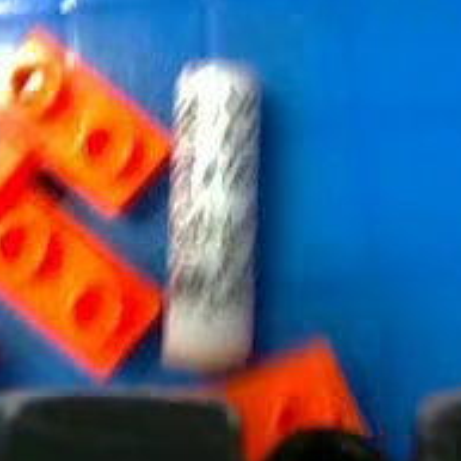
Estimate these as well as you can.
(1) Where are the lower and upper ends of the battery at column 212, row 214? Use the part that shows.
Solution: column 203, row 371 and column 221, row 60
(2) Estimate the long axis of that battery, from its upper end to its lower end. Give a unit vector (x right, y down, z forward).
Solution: [-0.05, 1.00, -0.04]
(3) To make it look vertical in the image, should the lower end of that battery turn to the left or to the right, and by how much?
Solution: turn it right by 3 degrees
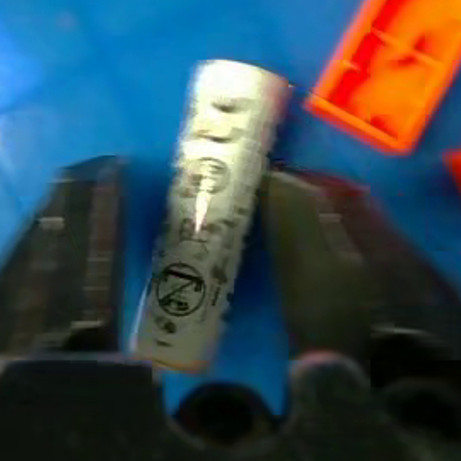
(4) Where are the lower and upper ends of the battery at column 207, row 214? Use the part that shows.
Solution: column 166, row 366 and column 248, row 64
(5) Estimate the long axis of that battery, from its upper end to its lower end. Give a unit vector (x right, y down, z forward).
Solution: [-0.26, 0.92, 0.31]
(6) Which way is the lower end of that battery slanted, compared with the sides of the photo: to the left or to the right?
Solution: left
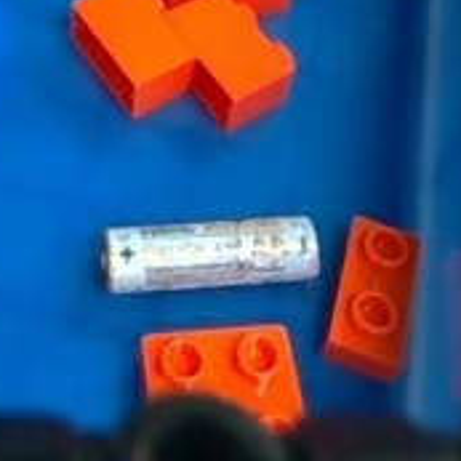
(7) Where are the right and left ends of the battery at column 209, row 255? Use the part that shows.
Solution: column 319, row 249 and column 102, row 261
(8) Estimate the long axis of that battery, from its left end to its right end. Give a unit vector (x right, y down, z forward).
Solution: [0.97, -0.08, 0.21]
